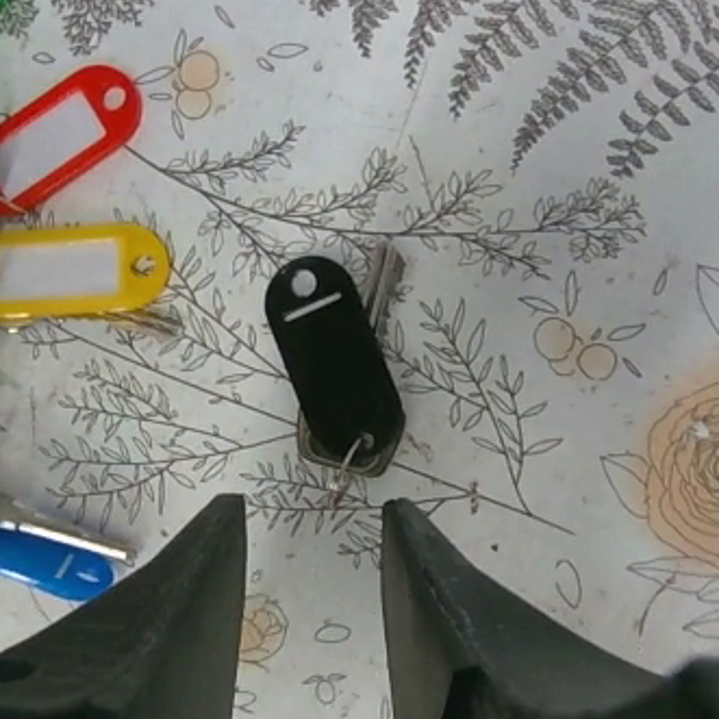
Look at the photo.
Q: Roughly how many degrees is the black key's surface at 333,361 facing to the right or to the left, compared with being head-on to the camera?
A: 12° left.
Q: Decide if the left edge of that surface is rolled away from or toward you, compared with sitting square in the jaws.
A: Away.
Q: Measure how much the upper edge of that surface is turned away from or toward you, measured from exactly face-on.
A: 6° away.
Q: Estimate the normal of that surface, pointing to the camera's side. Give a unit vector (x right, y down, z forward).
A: (-0.18, -0.11, -0.98)
